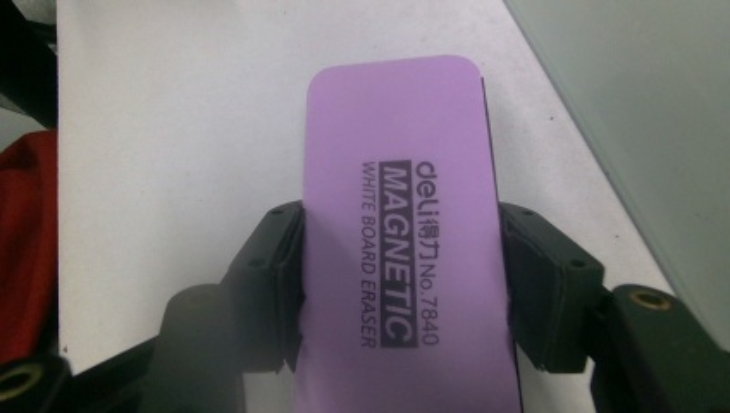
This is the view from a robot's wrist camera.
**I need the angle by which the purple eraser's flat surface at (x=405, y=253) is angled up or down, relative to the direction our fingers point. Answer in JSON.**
{"direction": "up", "degrees": 36}

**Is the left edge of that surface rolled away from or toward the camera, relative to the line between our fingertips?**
away

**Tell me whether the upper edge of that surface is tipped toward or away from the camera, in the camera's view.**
away

